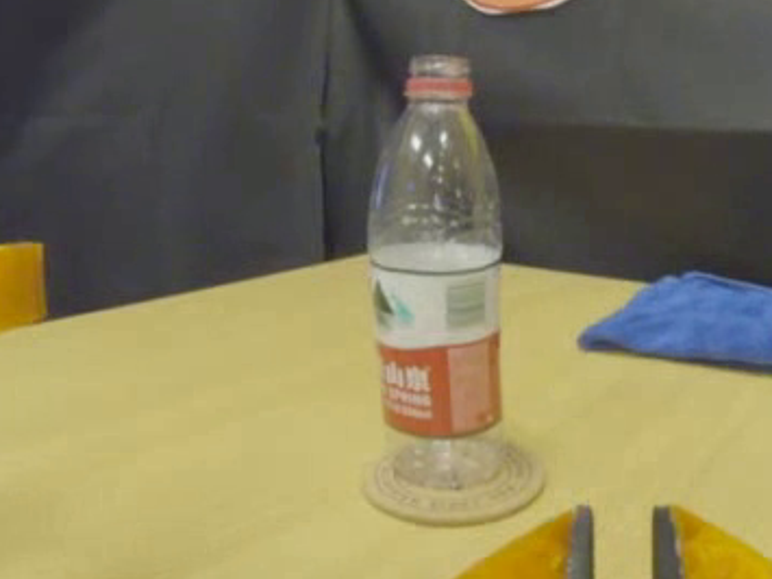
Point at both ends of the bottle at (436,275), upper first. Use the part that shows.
(440,57) and (449,492)
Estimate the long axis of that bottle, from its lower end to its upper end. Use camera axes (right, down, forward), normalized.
x=-0.03, y=-0.98, z=-0.20
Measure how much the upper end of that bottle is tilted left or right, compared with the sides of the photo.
left by 1°
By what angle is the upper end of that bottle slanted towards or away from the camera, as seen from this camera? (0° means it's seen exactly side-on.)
towards by 11°
